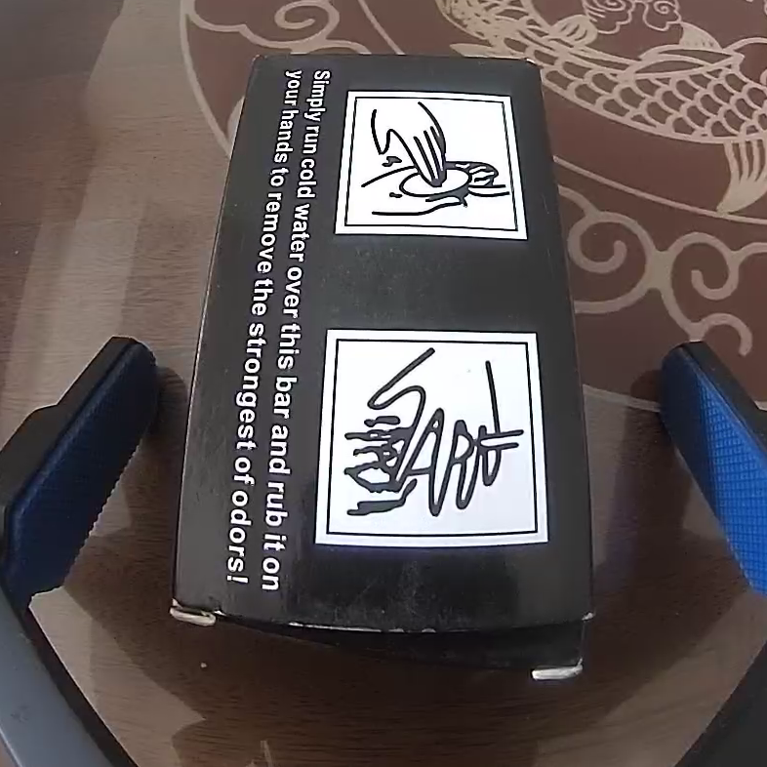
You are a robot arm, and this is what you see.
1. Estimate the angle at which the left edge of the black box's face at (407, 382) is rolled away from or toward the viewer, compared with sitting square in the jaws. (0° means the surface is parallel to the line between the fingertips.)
0 degrees
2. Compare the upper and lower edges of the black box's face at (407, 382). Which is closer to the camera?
lower
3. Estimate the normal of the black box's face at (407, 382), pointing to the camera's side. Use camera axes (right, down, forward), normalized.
x=-0.02, y=-0.28, z=-0.96
